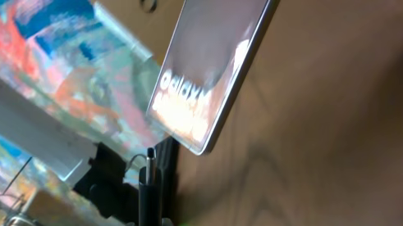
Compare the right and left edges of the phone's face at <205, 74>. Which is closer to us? Right.
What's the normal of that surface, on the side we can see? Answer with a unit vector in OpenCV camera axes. x=-0.67, y=-0.21, z=-0.71
